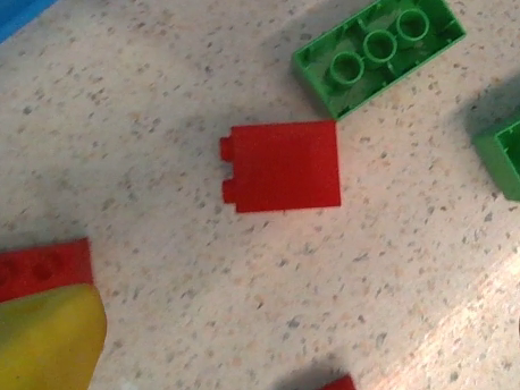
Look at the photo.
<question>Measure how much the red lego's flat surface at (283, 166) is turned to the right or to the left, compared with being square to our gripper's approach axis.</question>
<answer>To the right by 5°.</answer>
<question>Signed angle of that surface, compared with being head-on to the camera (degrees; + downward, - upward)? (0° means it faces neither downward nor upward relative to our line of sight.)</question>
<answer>0</answer>
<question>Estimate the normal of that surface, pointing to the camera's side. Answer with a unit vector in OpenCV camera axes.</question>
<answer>[-0.04, 0.06, -1.00]</answer>
